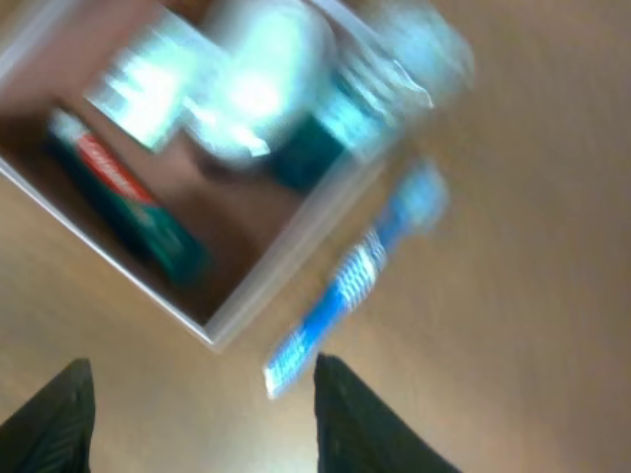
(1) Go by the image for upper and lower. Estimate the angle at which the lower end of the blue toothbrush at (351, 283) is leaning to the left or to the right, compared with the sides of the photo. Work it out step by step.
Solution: Ends: lower (263, 391); upper (442, 170)
Result: 39° left
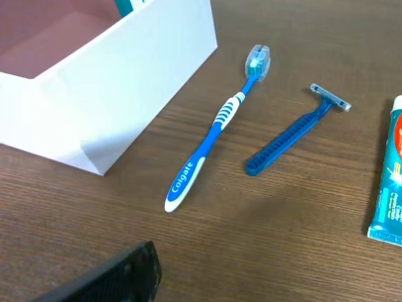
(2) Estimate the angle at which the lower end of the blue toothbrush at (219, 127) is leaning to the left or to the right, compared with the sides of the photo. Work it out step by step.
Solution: Ends: lower (164, 210); upper (270, 49)
Result: 33° left
